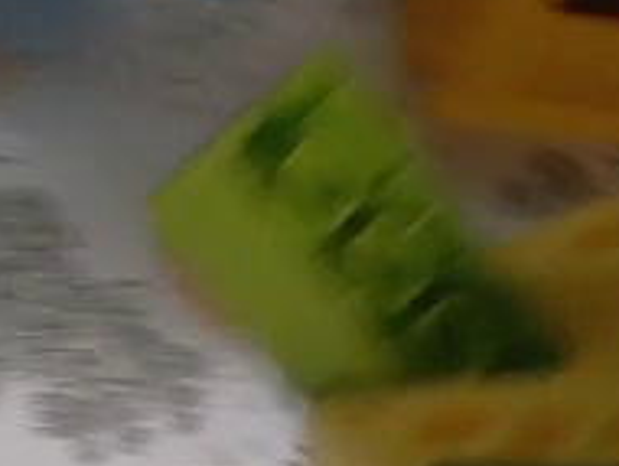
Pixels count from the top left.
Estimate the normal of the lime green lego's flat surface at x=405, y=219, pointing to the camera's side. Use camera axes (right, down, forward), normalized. (0.55, -0.19, -0.81)
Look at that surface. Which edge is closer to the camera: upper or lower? The lower edge
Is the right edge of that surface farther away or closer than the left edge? Farther away
